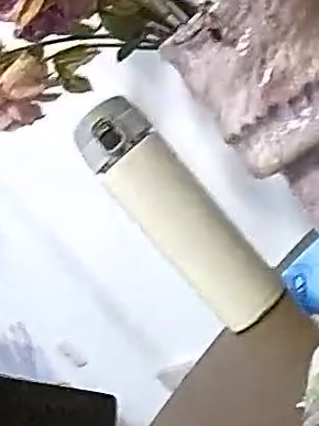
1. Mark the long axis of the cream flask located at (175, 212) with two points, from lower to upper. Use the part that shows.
(262, 316) and (92, 108)
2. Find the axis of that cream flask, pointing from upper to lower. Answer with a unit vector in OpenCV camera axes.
[0.65, 0.76, 0.06]
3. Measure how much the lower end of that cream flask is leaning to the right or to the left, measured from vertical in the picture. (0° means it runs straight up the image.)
right by 39°
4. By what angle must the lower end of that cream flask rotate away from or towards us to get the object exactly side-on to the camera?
turn it towards us by 4°
